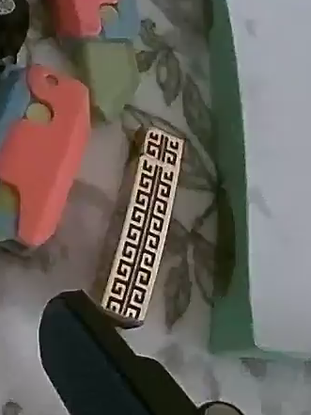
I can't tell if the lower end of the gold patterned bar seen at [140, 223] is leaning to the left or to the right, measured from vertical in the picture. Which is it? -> left
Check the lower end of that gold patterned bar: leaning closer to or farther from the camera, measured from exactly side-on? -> closer
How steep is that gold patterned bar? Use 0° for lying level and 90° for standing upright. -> 0°
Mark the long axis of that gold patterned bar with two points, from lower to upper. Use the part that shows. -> [112, 324] and [161, 120]
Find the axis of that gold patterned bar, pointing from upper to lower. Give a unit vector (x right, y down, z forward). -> (-0.20, 0.89, -0.40)
